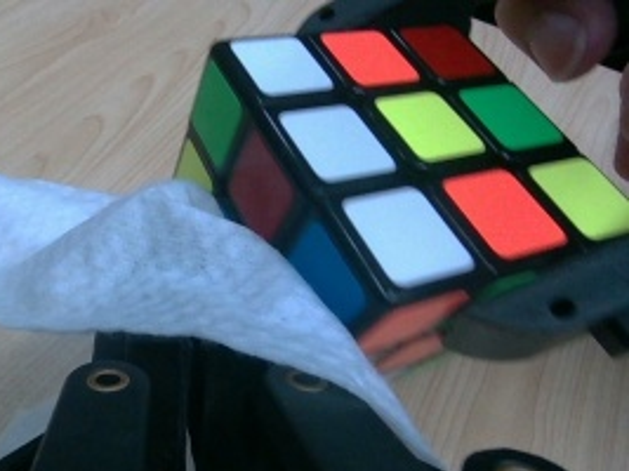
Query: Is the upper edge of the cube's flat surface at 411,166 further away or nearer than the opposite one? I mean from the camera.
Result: Further away
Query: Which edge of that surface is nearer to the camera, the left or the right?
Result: Left
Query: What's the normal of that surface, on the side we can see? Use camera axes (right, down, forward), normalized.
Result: x=0.39, y=-0.57, z=-0.72
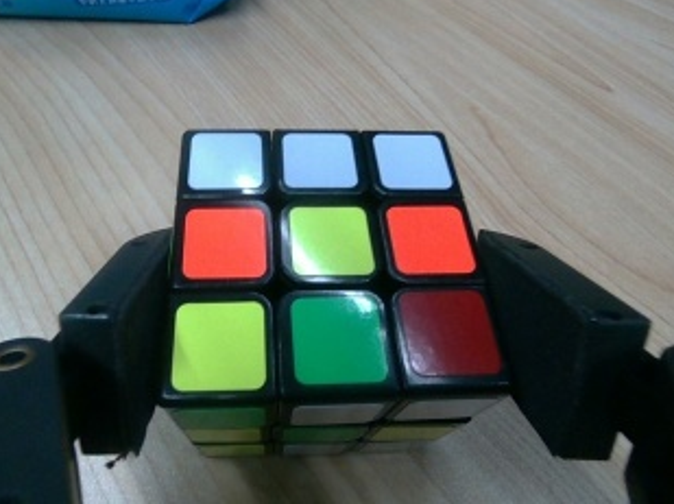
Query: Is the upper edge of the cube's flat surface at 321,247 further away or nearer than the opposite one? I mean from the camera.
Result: Further away
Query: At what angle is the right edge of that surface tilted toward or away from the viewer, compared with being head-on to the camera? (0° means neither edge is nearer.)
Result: 7° away
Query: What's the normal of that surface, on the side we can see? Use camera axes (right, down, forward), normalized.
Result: x=0.13, y=-0.43, z=-0.89
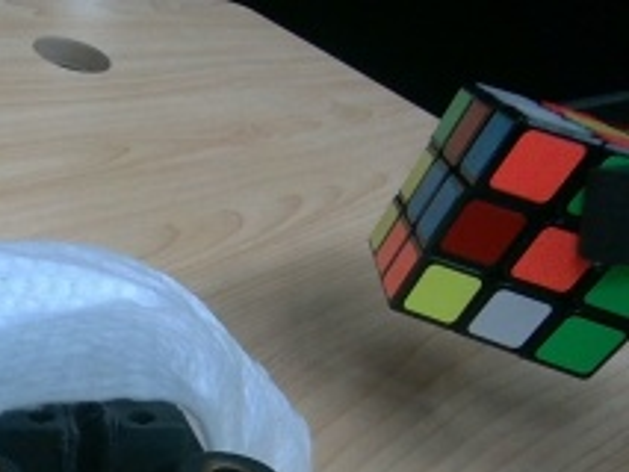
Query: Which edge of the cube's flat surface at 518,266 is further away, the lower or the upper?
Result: Lower
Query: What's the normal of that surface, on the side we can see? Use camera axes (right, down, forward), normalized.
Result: x=0.06, y=0.35, z=-0.93
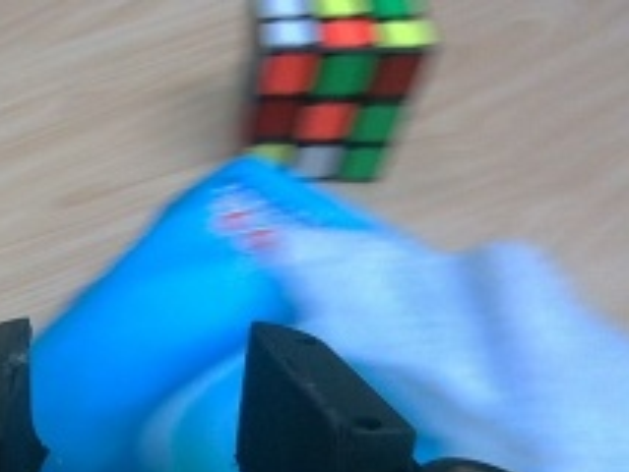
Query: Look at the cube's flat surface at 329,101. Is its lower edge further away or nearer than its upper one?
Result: Further away
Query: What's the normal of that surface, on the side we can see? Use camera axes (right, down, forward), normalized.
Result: x=0.19, y=0.62, z=-0.76
